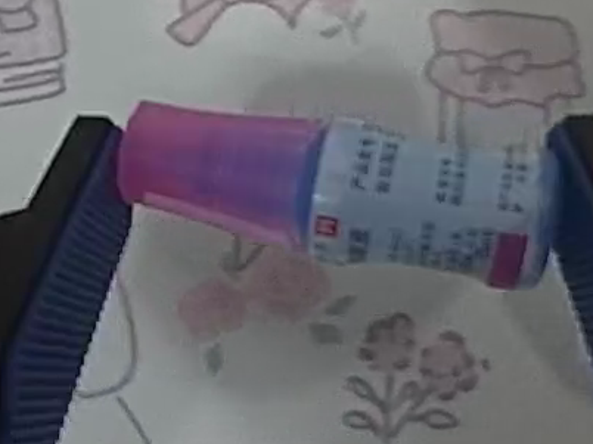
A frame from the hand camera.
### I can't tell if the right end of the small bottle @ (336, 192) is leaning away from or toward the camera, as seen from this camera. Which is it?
toward

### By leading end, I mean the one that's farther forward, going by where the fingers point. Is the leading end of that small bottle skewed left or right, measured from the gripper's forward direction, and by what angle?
left by 75 degrees

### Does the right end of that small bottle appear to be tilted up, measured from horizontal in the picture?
no

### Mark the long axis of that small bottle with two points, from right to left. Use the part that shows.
(553, 224) and (120, 148)

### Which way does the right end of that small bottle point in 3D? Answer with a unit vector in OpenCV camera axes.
x=0.96, y=0.19, z=-0.22

